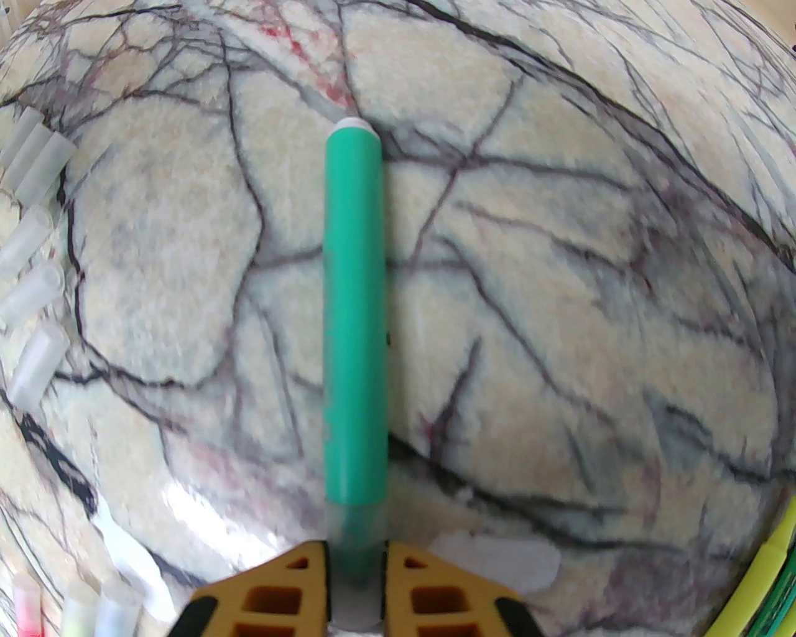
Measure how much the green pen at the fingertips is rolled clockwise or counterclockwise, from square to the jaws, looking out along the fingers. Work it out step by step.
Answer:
Ends: upper column 352, row 117; lower column 359, row 631
Axis, lower to upper (right, down, forward): [-0.03, -0.98, 0.18]
Fingers: [-0.08, -0.45, 0.89]
Result: 0 degrees
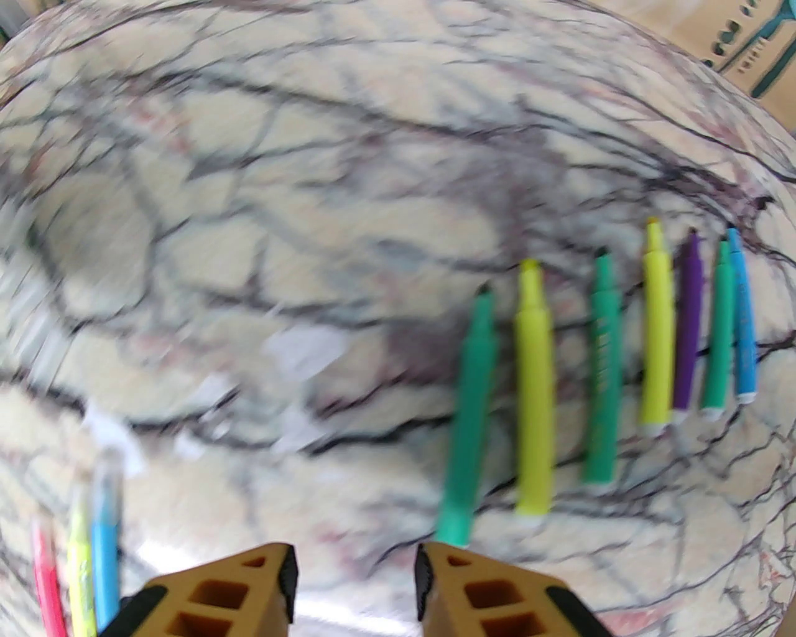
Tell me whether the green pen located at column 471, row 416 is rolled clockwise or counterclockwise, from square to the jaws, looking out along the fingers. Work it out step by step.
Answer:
Ends: upper column 484, row 285; lower column 448, row 545
Axis, lower to upper (right, down, forward): [0.14, -0.96, 0.25]
Fingers: [-0.08, -0.45, 0.89]
Result: clockwise
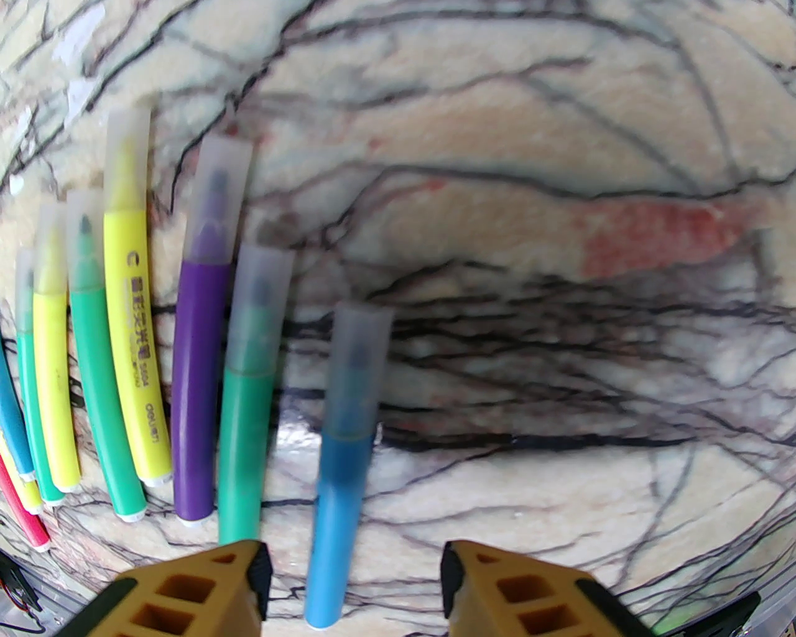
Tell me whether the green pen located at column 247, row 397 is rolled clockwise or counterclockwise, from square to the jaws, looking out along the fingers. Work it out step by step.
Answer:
Ends: upper column 267, row 246; lower column 238, row 546
Axis, lower to upper (right, down, forward): [0.20, -0.96, -0.18]
Fingers: [-0.08, -0.45, 0.89]
Result: clockwise
